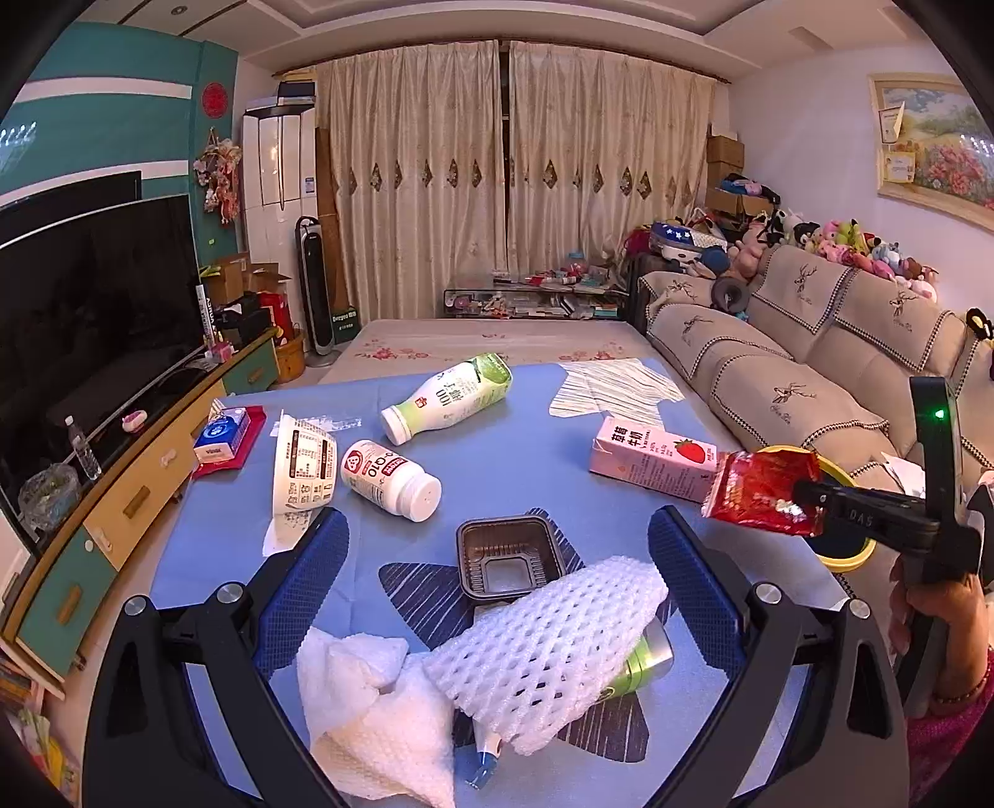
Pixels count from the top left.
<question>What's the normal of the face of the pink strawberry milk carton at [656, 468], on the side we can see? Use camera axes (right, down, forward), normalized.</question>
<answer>[-0.45, 0.40, -0.80]</answer>
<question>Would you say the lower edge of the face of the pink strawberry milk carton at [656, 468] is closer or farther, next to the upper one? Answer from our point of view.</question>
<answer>Farther.</answer>
